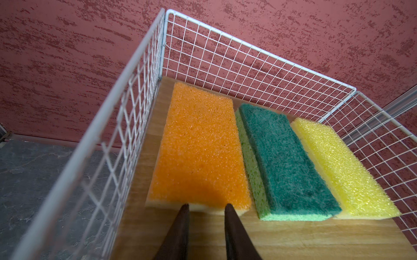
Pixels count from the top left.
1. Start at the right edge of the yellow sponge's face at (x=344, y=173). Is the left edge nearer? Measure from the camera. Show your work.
Normal (right, down, forward): [0.33, -0.64, -0.69]
Result: Yes
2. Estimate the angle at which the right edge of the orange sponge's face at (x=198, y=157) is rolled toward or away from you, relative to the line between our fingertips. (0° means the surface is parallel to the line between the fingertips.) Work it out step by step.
Normal (right, down, forward): [0.31, -0.62, -0.72]
Line between the fingertips: [1.00, 0.00, 0.02]
Result: 17 degrees away from me
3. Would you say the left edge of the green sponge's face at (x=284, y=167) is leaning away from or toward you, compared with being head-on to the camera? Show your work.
Normal (right, down, forward): [0.34, -0.64, -0.69]
Result: Toward me
